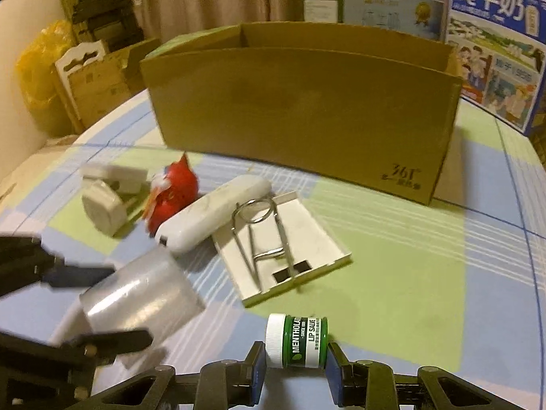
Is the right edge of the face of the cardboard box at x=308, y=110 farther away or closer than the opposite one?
closer
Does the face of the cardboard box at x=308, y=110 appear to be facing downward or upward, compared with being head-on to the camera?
down
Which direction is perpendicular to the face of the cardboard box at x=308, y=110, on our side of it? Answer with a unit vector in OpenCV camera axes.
[-0.46, 0.63, -0.62]
